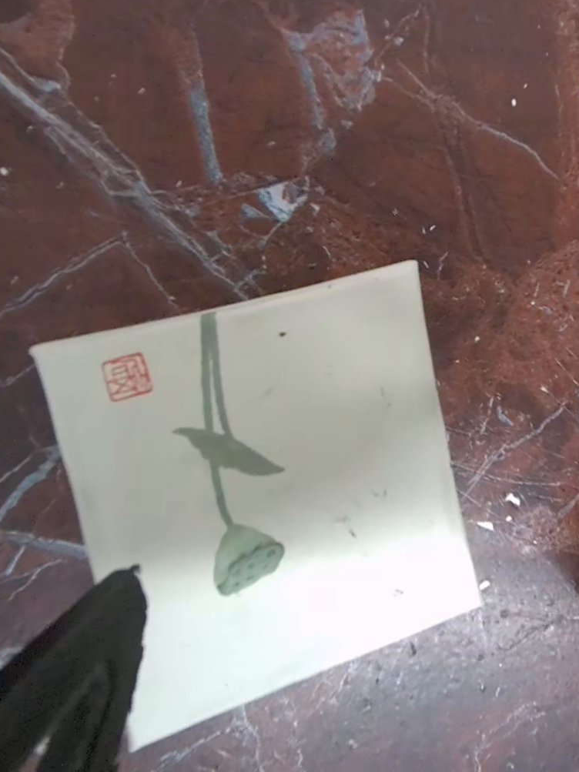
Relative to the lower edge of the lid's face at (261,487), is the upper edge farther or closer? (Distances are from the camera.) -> Closer.
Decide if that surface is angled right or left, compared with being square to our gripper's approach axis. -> Right.
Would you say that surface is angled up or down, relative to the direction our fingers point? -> Up.
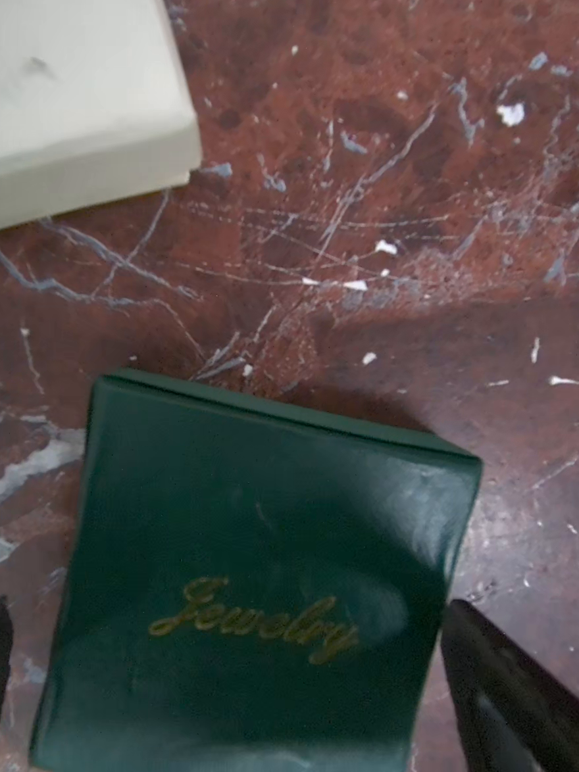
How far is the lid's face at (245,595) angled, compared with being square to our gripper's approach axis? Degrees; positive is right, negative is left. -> 1
